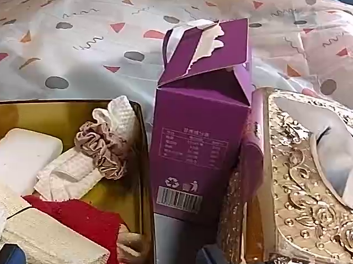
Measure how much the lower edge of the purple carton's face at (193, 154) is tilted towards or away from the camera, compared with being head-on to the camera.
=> 38° away
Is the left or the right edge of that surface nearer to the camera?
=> Right
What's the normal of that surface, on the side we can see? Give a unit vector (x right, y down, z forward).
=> [-0.16, 0.56, -0.82]
